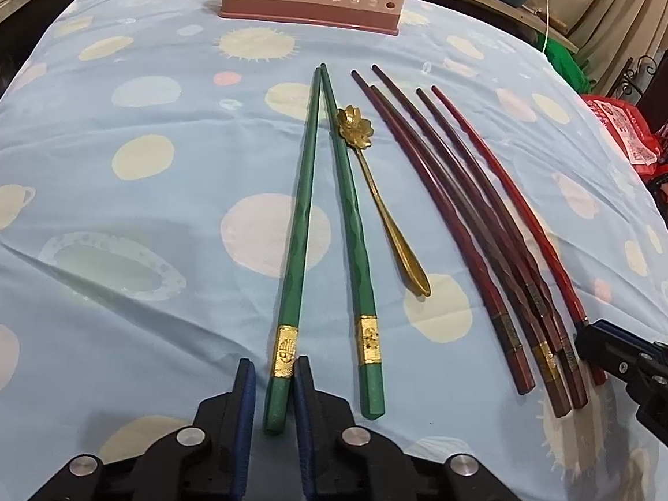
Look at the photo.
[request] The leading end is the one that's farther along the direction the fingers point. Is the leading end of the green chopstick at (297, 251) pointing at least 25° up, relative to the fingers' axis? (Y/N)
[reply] Y
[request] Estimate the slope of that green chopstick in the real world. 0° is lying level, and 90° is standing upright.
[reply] 1°
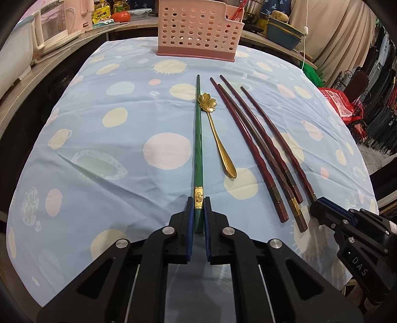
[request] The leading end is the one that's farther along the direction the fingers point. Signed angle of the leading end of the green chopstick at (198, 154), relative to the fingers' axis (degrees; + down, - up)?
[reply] -43
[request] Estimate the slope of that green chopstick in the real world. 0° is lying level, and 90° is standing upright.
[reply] 1°
